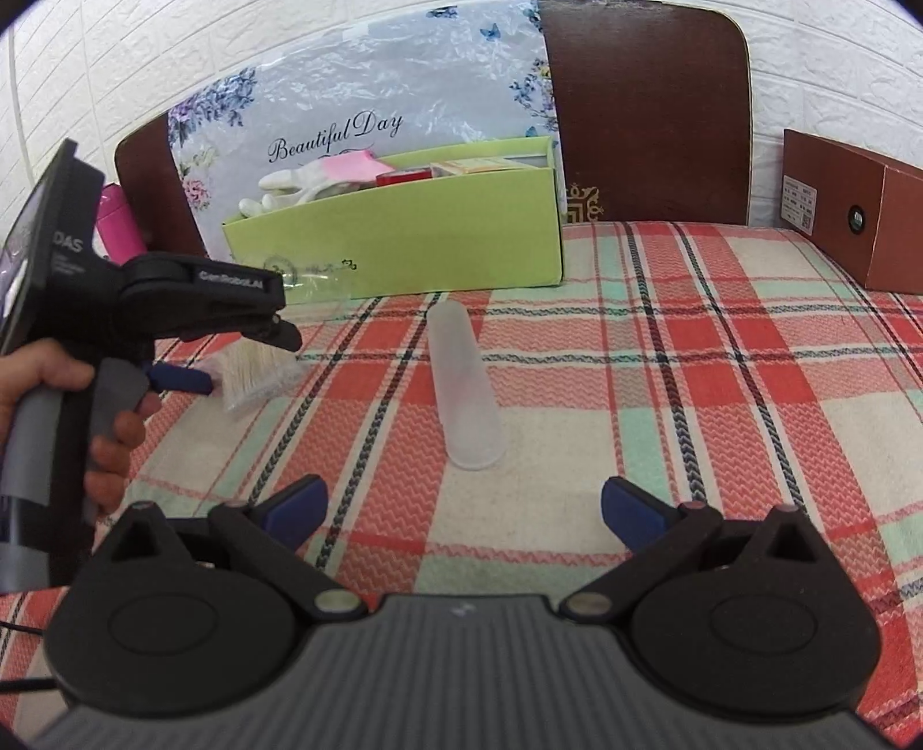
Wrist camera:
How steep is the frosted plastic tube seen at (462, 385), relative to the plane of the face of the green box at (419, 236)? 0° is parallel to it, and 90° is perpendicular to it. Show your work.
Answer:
Ends: lower (484, 468); upper (441, 302)
Axis, upper to lower (right, down, forward): (0.17, 0.63, -0.76)
Other normal: (-0.17, 0.66, -0.73)
Result: 70 deg
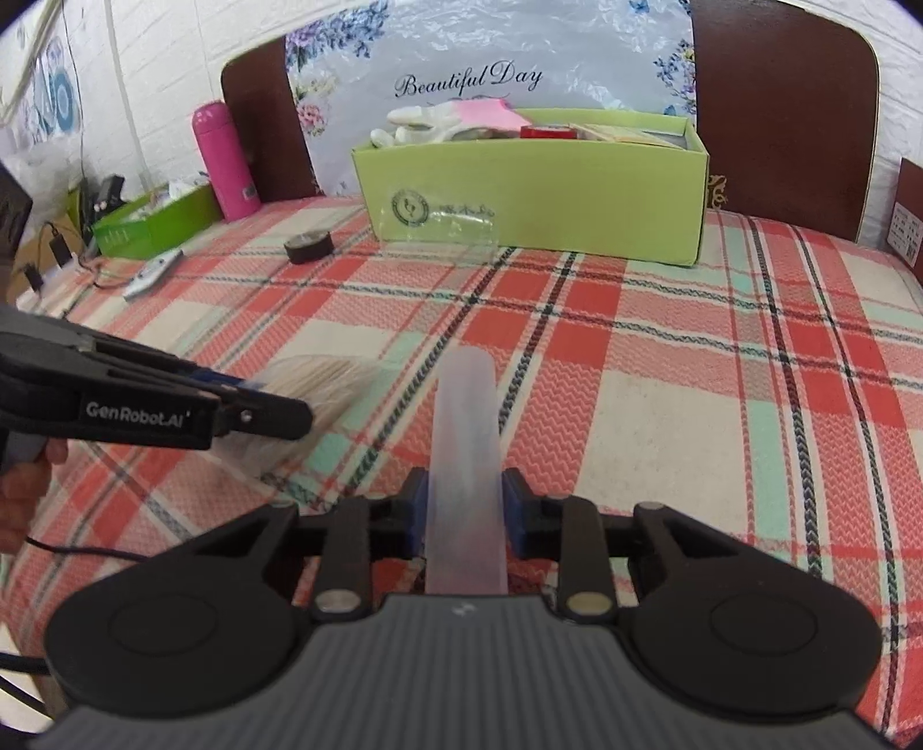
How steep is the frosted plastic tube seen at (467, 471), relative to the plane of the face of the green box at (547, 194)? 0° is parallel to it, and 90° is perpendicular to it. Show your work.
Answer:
Ends: upper (469, 347); lower (465, 595)
Axis, lower to upper (right, down, forward): (0.02, -0.59, 0.81)
Other normal: (-0.38, 0.69, -0.62)
Result: 66 deg
